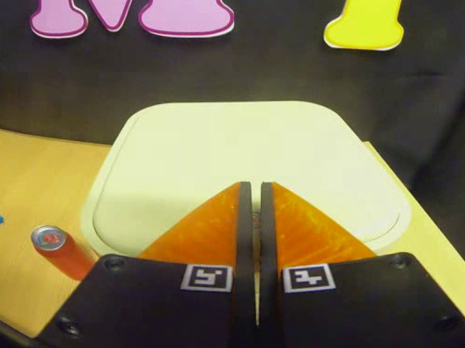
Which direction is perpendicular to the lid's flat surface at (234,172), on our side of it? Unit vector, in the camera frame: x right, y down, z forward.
(-0.01, -0.74, -0.67)
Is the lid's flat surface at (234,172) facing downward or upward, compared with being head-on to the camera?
Upward.
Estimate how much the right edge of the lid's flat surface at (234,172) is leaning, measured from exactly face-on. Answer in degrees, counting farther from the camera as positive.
0
